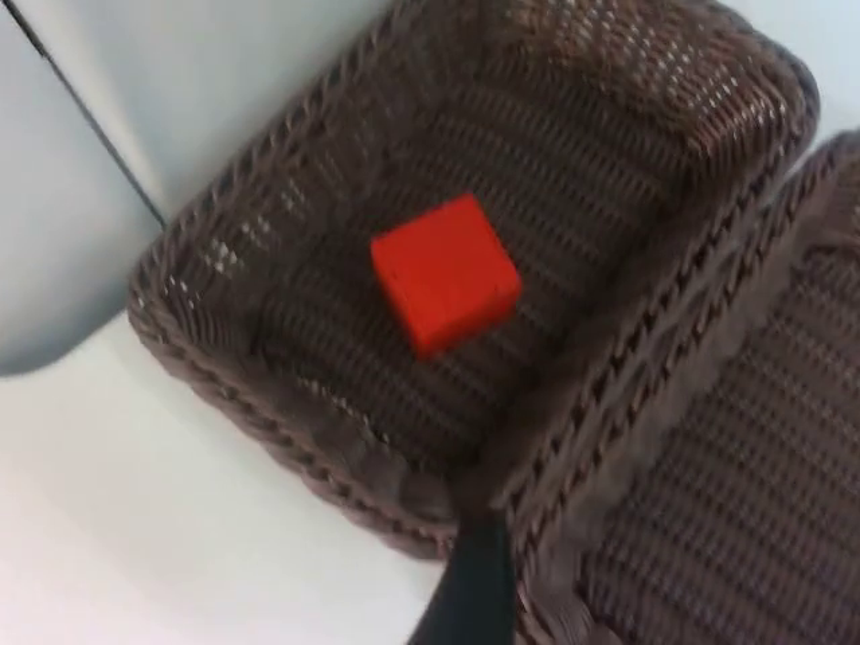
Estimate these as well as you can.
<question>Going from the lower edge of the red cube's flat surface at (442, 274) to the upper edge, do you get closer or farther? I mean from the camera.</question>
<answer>Farther</answer>
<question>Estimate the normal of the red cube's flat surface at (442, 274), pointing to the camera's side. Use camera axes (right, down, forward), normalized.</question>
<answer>(0.01, -0.27, -0.96)</answer>
